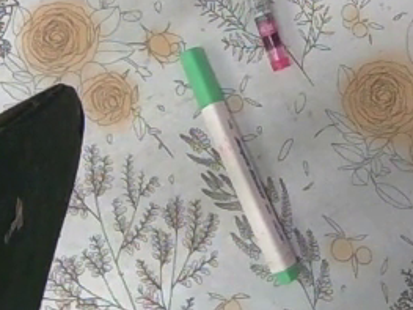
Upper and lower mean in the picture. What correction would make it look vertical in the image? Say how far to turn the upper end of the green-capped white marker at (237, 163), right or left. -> turn it 24° right
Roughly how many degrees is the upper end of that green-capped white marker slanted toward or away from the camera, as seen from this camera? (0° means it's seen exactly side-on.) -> 2° away
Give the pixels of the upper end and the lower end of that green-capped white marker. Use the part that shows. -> (187, 50) and (290, 282)
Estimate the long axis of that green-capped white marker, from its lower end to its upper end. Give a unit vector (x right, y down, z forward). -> x=-0.41, y=-0.91, z=0.07
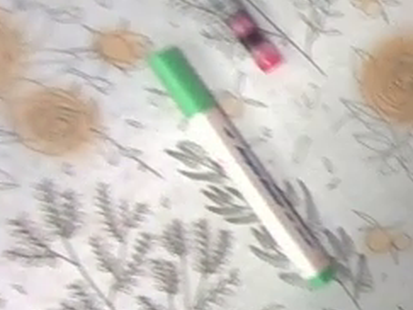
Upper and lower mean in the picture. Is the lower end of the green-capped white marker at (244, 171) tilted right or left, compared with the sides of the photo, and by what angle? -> 36° right
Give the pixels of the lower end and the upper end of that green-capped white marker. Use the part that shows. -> (326, 283) and (157, 52)
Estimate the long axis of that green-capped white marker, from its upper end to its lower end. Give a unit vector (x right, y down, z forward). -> x=0.55, y=0.84, z=-0.02
